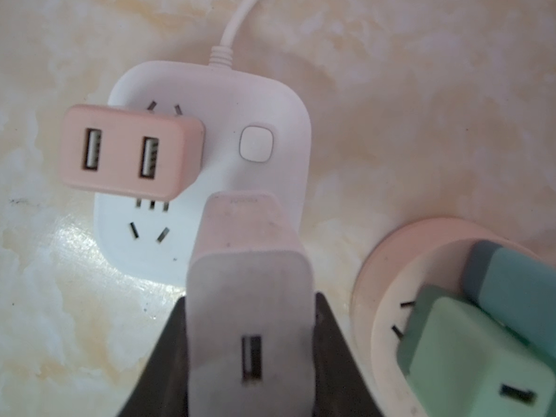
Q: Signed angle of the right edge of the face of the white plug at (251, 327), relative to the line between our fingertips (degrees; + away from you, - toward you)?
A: 2
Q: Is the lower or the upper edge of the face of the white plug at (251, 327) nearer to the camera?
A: The upper edge.
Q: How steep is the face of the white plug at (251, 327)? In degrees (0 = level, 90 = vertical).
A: 3 degrees.
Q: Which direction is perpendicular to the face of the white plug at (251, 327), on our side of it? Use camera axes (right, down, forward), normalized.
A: [0.14, 0.23, -0.96]
